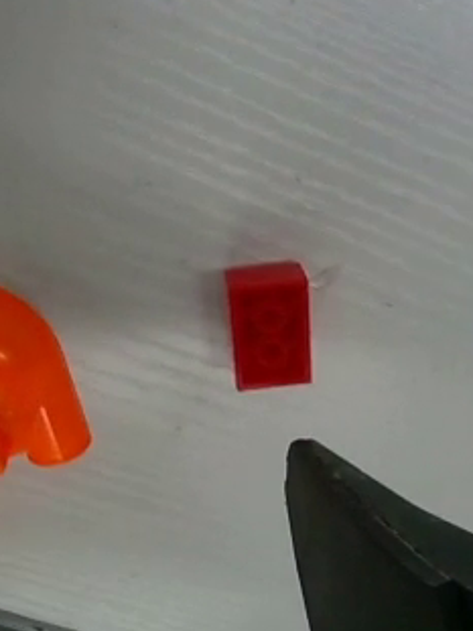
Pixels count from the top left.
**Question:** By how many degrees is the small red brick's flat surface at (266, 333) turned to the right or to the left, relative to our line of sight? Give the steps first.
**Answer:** Normal (right, down, forward): x=0.16, y=0.39, z=-0.91
Result: 12 deg right

